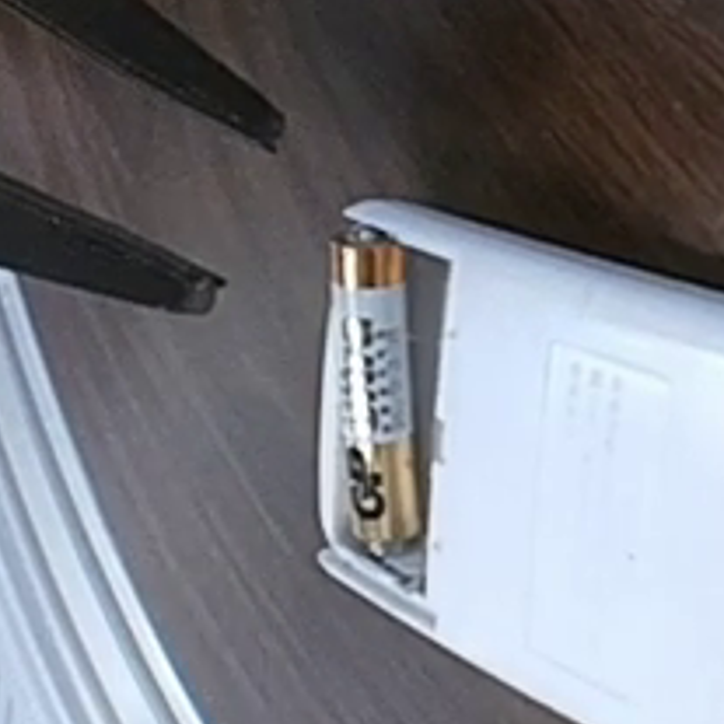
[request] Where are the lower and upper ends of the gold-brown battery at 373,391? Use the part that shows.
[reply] 387,554 and 369,229
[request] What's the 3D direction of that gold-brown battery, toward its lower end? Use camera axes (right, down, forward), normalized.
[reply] x=0.03, y=0.99, z=0.16
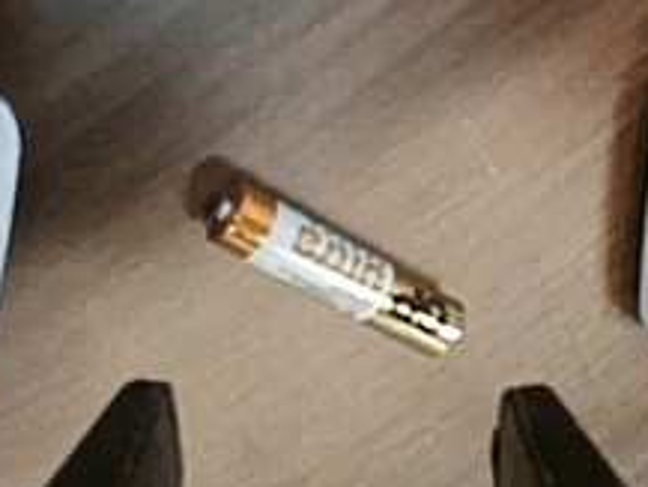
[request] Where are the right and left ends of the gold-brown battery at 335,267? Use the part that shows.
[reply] 463,333 and 209,197
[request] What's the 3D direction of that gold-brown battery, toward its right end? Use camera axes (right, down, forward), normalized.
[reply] x=0.77, y=0.43, z=0.46
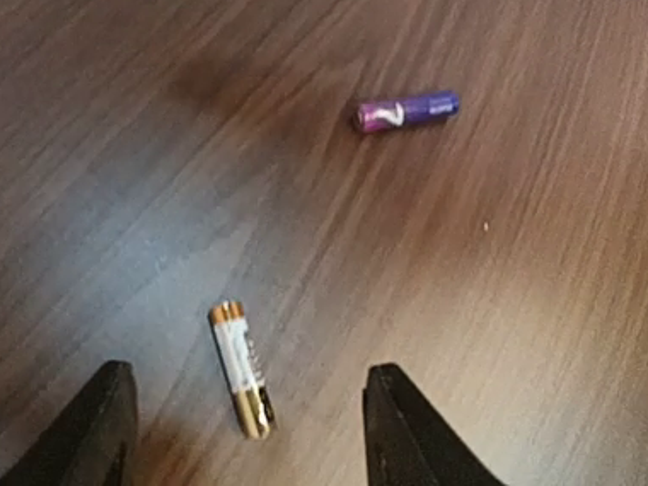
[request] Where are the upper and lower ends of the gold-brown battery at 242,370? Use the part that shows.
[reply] 222,302 and 262,438
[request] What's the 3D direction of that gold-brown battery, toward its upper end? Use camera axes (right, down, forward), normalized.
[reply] x=-0.30, y=-0.95, z=0.11
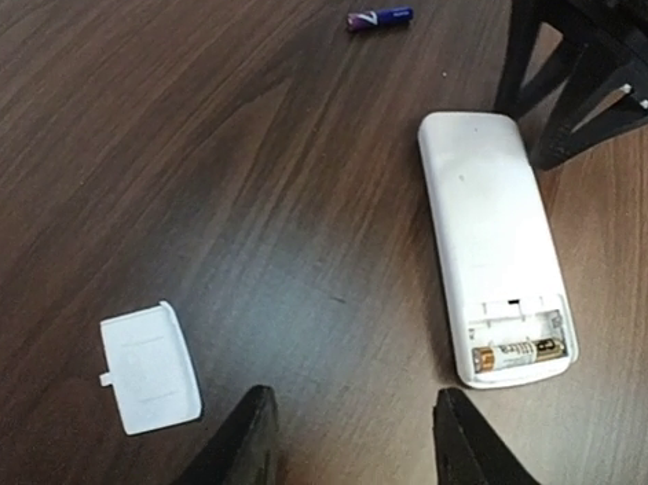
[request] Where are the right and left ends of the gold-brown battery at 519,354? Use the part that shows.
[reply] 564,345 and 473,361
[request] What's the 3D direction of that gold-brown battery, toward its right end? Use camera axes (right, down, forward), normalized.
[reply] x=1.00, y=-0.03, z=0.09
